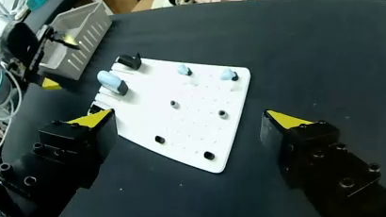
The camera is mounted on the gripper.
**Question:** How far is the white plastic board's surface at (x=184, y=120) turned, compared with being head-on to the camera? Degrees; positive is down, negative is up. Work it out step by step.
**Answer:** Normal (right, down, forward): (-0.38, -0.36, -0.85)
Result: -20

